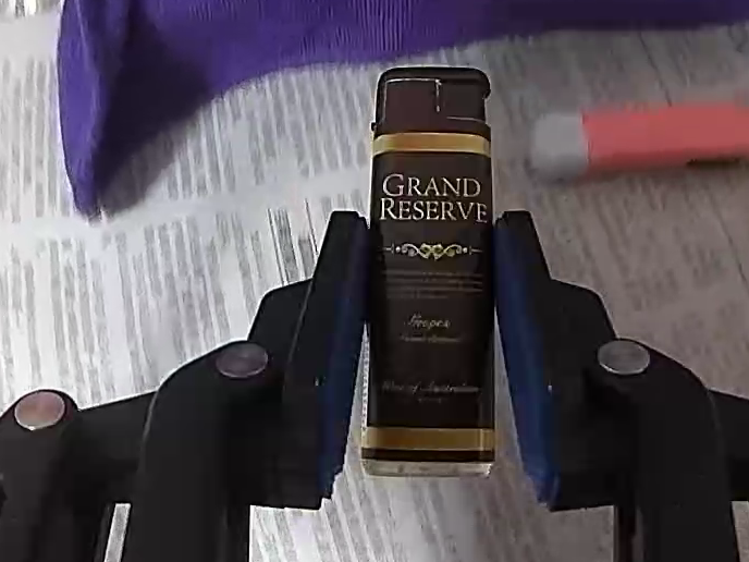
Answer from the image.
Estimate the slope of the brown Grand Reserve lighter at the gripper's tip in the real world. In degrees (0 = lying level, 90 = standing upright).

4 degrees

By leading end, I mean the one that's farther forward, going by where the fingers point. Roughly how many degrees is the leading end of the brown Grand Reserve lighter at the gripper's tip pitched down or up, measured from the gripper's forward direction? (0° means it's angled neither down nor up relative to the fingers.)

Up by 46 degrees

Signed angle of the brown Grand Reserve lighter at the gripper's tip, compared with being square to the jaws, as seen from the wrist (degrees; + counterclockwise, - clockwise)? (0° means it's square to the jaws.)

-1

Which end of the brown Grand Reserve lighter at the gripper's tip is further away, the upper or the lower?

Upper

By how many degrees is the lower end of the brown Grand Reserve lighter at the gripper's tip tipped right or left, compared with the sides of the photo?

0 degrees

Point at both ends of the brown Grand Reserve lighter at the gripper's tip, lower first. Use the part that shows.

column 430, row 473 and column 432, row 66

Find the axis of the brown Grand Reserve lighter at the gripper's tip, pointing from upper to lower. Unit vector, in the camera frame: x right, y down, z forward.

(-0.03, 0.99, -0.17)

